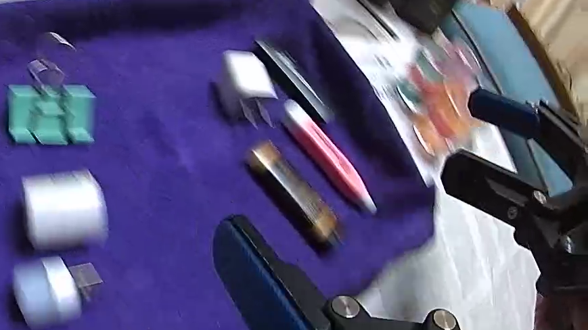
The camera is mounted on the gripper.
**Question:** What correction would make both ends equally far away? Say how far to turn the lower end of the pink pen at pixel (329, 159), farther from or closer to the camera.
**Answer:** turn it closer to the camera by 6 degrees

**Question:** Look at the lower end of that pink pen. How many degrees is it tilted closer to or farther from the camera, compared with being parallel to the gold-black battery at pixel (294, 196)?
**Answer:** closer to the camera by 1 degree

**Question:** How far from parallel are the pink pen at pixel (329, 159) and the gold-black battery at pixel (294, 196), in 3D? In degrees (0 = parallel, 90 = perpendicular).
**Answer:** 1 degree

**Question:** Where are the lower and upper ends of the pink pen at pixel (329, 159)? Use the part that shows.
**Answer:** (373, 213) and (281, 106)

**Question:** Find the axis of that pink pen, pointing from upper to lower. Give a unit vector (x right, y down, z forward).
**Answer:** [0.69, 0.72, 0.05]

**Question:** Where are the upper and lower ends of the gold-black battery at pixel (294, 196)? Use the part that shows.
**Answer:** (253, 147) and (334, 245)

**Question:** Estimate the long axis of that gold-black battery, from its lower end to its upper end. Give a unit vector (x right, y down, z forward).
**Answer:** [-0.68, -0.73, -0.07]

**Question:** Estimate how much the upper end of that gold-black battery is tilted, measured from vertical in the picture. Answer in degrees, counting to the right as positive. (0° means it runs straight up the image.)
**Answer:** -40

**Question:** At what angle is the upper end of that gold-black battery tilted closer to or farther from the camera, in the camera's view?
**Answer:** closer to the camera by 7 degrees

